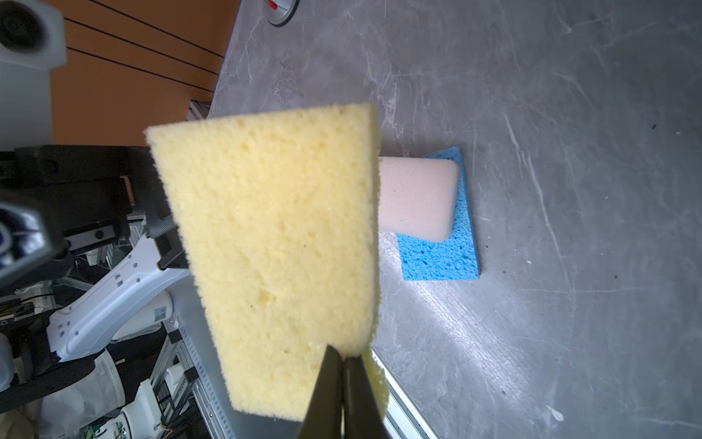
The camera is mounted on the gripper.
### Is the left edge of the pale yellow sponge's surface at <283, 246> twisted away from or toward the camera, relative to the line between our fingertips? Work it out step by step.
Normal (right, down, forward): (-0.17, 0.31, -0.94)
Line between the fingertips: (1.00, 0.00, 0.04)
Result: Away.

